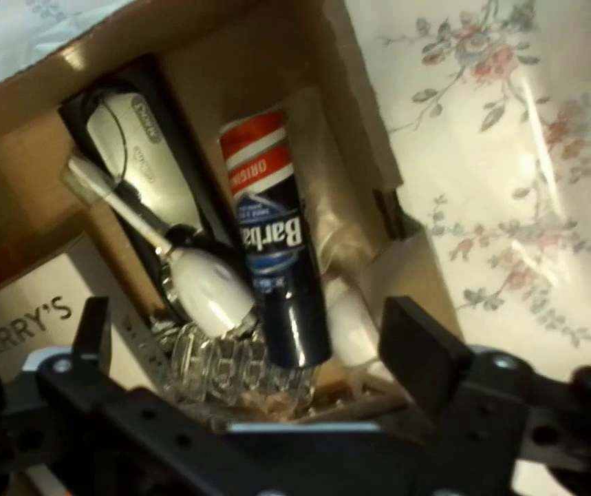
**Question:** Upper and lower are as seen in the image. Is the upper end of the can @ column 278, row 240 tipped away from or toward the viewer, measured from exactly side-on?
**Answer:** toward the viewer

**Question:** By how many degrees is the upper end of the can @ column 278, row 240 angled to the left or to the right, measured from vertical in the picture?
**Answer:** 12° to the left

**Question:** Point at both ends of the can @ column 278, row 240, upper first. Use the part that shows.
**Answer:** column 251, row 116 and column 305, row 367

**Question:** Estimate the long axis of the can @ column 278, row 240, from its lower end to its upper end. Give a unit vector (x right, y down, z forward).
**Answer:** x=-0.20, y=-0.96, z=-0.18

